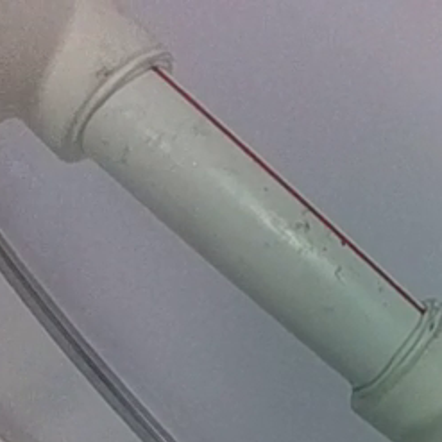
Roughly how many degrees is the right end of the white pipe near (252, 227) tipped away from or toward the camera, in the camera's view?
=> toward the camera by 5 degrees
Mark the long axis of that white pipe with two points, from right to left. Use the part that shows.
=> (393, 358) and (112, 95)
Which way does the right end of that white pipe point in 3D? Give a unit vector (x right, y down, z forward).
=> (0.73, 0.67, -0.12)
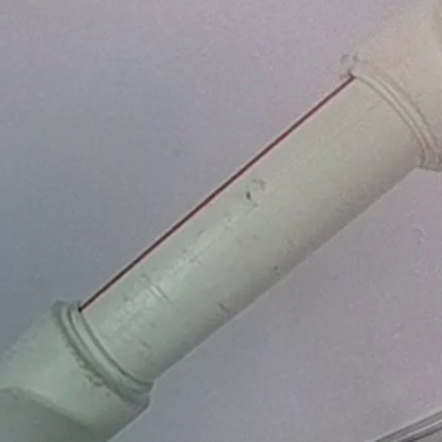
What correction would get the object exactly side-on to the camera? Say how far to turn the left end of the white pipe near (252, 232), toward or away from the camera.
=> turn it toward the camera by 1 degree
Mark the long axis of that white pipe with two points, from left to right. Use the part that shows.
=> (108, 351) and (396, 111)
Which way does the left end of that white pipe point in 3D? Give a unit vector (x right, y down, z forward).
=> (-0.76, 0.65, 0.04)
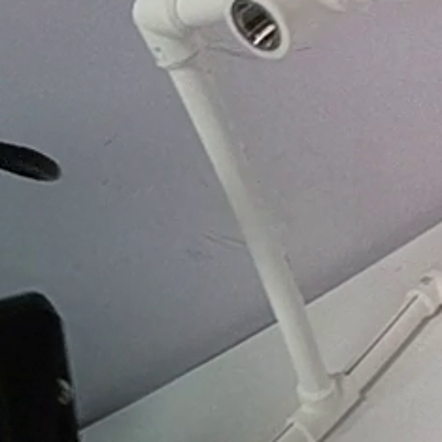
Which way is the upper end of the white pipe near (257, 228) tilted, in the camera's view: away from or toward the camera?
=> toward the camera
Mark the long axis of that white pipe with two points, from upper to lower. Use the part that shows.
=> (182, 64) and (319, 397)
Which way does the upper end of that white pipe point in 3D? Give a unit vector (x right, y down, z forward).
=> (-0.36, -0.81, -0.47)
